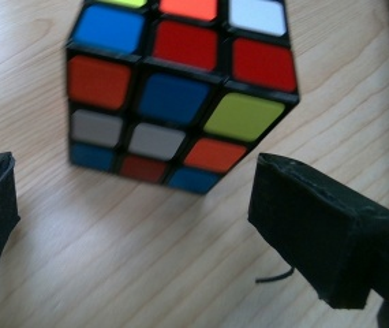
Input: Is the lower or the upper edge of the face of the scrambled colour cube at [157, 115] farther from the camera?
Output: The lower edge.
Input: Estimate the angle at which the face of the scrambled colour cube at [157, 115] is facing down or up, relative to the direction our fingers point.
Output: 38 degrees down.
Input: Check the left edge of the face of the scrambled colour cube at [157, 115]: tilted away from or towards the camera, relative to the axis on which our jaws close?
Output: Away from the camera.
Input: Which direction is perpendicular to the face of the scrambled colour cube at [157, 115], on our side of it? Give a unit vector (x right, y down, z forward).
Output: (-0.05, 0.80, -0.59)
